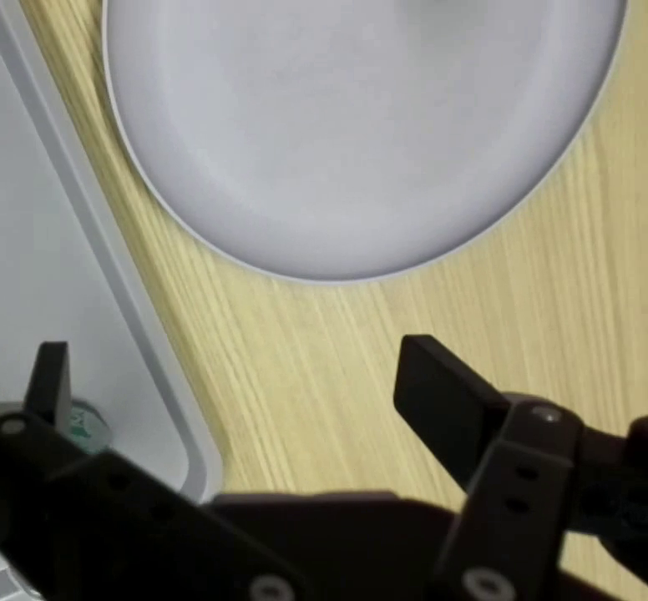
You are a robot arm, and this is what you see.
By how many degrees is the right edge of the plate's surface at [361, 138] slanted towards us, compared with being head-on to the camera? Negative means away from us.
-24
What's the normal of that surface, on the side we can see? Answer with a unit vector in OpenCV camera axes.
[0.36, 0.35, -0.87]
